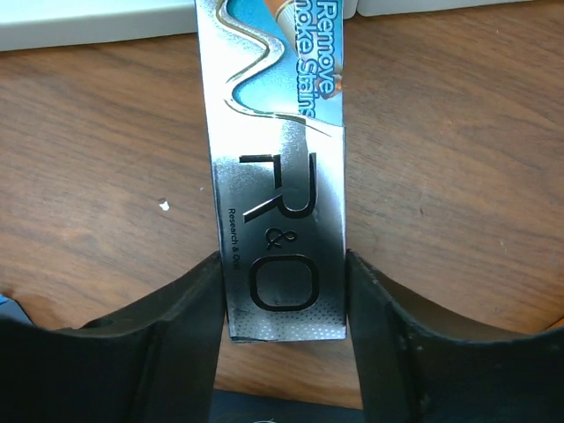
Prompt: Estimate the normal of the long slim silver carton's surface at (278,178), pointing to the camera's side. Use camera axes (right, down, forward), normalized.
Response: [-0.01, 0.18, -0.98]

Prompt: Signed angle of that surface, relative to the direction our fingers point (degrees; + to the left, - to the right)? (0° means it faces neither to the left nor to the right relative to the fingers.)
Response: -1

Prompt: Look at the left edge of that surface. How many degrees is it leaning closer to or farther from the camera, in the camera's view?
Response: 1 deg farther

